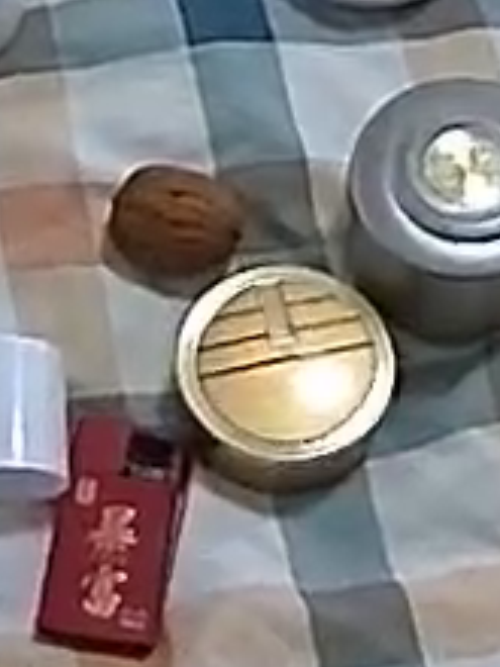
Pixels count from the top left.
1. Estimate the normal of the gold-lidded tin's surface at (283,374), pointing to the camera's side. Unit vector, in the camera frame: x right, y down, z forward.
x=0.00, y=-0.37, z=-0.93
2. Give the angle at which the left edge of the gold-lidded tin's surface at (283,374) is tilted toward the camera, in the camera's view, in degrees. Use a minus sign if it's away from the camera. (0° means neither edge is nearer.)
1
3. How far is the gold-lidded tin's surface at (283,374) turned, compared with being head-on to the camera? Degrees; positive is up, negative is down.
20
